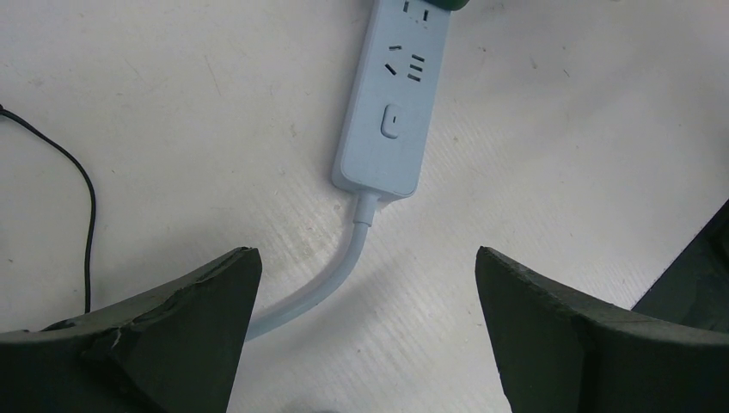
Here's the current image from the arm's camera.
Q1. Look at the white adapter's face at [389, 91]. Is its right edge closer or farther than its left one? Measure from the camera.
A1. Farther

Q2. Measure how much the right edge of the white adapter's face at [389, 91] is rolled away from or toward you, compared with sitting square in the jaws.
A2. 15° away from me

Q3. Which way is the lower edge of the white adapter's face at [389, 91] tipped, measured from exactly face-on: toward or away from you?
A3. Toward me

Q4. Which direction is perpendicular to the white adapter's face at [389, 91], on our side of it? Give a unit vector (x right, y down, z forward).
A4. [0.22, -0.07, -0.97]

